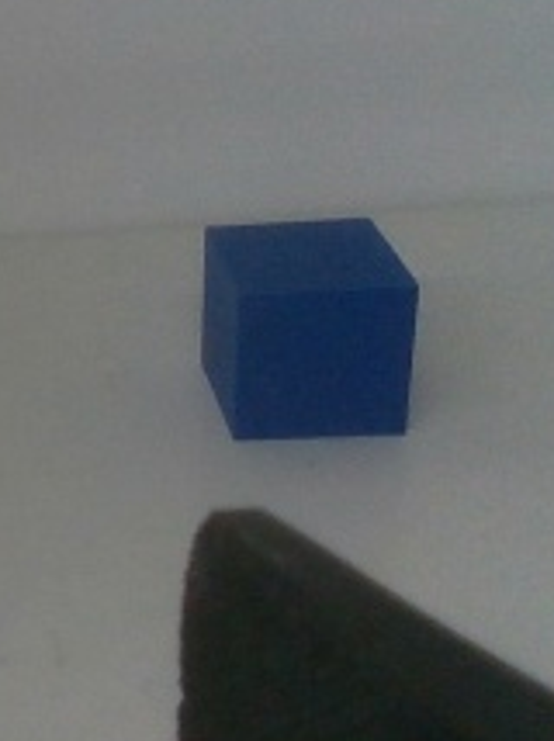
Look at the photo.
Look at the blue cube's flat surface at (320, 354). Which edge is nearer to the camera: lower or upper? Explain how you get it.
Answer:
Normal (right, down, forward): x=0.18, y=0.47, z=-0.86
Result: Upper
